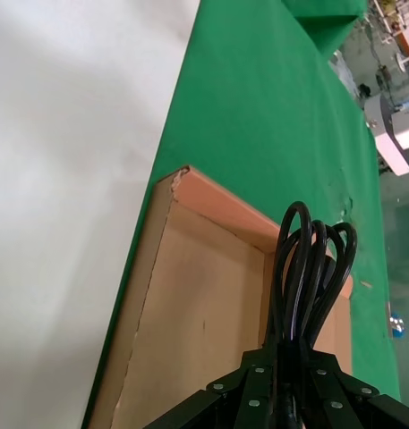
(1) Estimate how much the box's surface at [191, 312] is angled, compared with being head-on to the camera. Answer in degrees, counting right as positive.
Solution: 41
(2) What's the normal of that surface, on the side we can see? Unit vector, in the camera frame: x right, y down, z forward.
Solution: (0.68, -0.25, -0.69)
